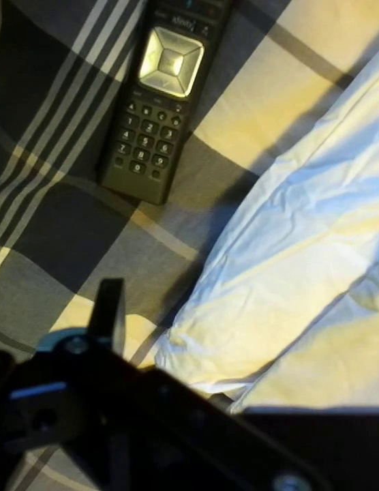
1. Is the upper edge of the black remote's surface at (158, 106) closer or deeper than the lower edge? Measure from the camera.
closer
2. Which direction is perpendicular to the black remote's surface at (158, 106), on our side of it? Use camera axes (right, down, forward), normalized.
[-0.08, 0.52, -0.85]
